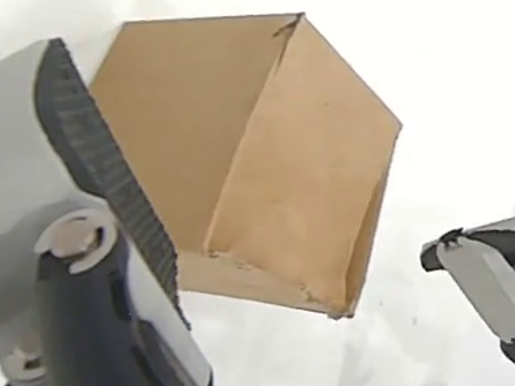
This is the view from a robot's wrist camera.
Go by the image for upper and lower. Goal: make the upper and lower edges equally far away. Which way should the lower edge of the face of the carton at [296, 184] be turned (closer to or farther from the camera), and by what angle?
turn it 8° closer to the camera
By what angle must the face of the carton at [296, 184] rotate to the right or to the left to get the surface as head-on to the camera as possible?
turn it 50° to the left
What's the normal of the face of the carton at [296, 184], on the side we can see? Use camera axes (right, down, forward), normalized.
x=0.73, y=0.10, z=-0.68
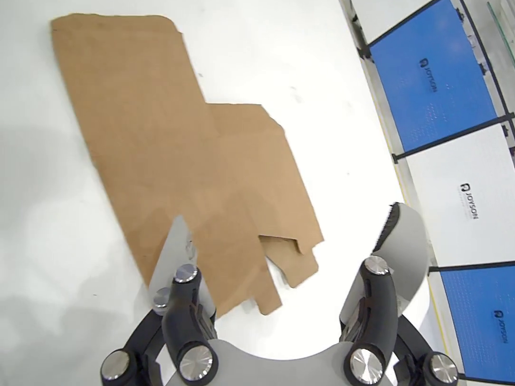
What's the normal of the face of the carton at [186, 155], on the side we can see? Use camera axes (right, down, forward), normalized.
x=0.59, y=-0.29, z=-0.75
